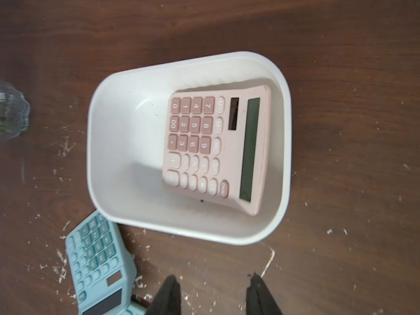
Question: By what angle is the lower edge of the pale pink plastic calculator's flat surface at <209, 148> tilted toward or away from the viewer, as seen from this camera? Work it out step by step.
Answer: Normal (right, down, forward): [-0.54, -0.01, -0.84]
Result: 3° toward.

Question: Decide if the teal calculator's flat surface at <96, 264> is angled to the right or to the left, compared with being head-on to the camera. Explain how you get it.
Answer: Normal (right, down, forward): [-0.47, -0.10, -0.87]
Result: Left.

